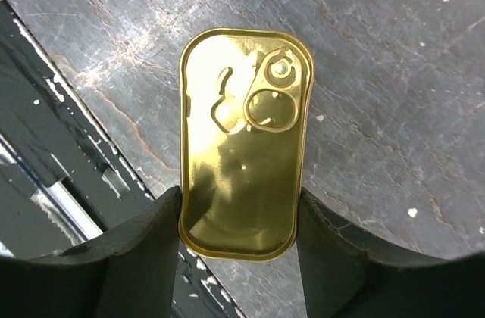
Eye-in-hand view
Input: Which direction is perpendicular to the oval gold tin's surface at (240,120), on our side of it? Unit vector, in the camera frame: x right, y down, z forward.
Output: x=-0.04, y=0.17, z=-0.98
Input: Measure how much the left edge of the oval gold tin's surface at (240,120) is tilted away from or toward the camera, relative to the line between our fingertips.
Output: 3° away from the camera
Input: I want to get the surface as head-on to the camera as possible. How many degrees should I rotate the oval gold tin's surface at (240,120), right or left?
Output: Turn it 3° right
